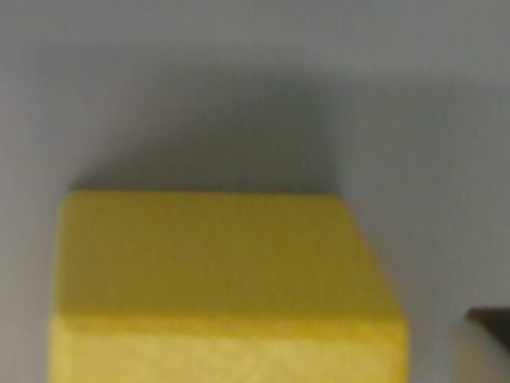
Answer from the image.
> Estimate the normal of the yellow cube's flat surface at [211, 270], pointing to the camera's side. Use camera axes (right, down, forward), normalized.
(0.03, -0.93, -0.36)
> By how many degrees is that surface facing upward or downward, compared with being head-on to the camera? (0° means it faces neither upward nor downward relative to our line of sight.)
66° up.
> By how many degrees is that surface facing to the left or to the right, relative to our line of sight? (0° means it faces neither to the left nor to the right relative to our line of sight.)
4° right.
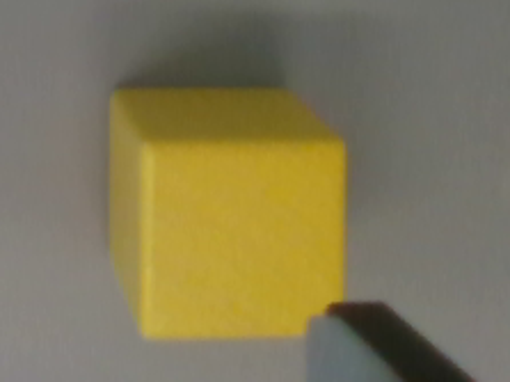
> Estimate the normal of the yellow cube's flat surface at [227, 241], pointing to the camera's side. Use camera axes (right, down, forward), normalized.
(0.25, 0.30, -0.92)
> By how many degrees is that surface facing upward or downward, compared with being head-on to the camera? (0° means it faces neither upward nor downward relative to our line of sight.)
20° down.
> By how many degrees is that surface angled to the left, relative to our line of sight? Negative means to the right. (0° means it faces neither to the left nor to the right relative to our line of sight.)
-14
